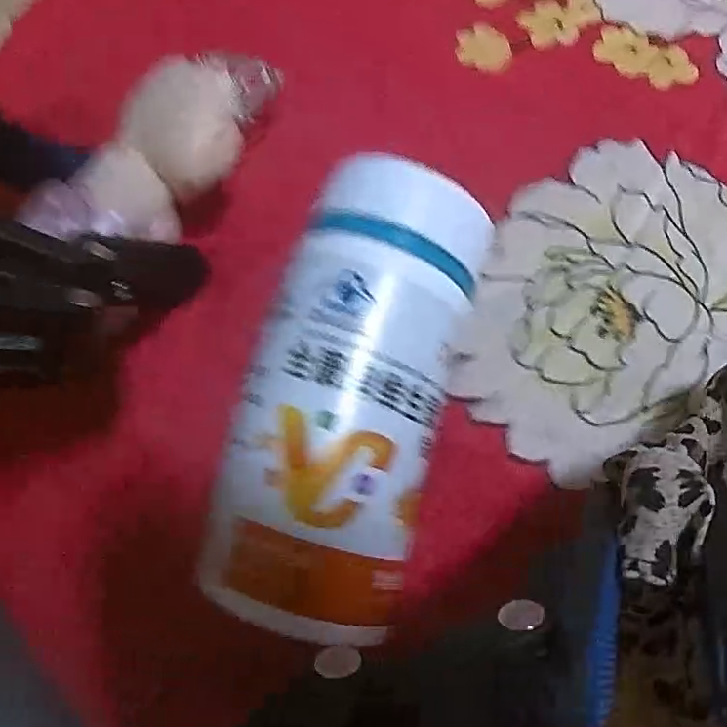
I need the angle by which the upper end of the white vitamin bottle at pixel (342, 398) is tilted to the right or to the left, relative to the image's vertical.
16° to the right
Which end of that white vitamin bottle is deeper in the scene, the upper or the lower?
the upper end
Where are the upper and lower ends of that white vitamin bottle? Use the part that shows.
(426, 166) and (292, 639)
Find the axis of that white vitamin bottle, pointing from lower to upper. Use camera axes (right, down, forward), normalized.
[0.30, -0.93, 0.20]
